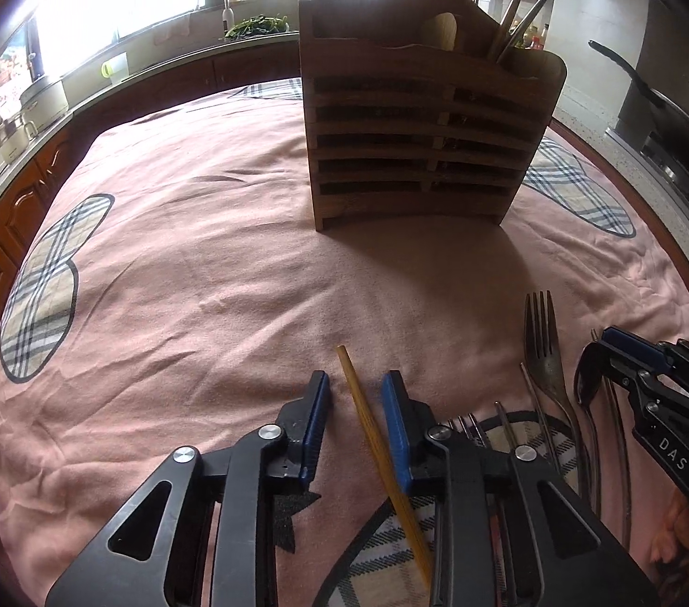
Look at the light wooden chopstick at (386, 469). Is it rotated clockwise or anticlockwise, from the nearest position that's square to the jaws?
anticlockwise
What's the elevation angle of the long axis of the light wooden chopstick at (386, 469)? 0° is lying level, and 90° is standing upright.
1°
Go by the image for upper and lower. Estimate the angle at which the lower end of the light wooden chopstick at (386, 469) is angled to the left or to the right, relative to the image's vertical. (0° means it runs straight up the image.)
22° to the right
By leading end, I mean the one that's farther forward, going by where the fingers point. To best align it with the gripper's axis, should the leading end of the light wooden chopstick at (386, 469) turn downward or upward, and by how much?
turn it 44° downward
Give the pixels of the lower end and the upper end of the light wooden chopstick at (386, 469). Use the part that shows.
(436, 587) and (339, 345)
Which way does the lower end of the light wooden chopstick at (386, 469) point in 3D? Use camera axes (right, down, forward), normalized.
[0.32, 0.81, -0.49]
